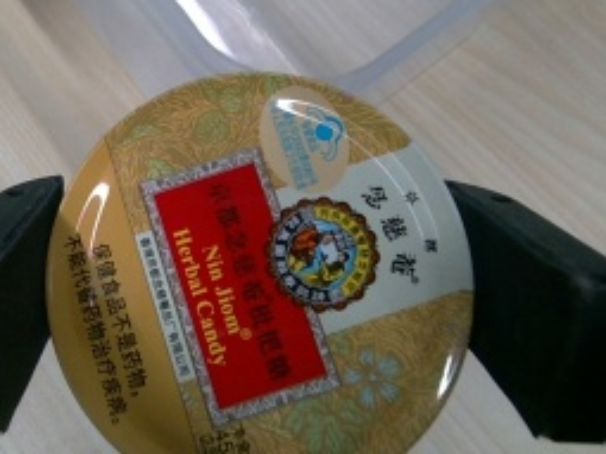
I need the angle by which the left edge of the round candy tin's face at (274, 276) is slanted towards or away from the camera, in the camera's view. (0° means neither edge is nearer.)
8° towards
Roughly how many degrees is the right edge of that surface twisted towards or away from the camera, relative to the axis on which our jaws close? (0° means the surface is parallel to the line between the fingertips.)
1° towards
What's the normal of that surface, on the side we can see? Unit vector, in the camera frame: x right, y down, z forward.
[0.18, -0.06, -0.98]
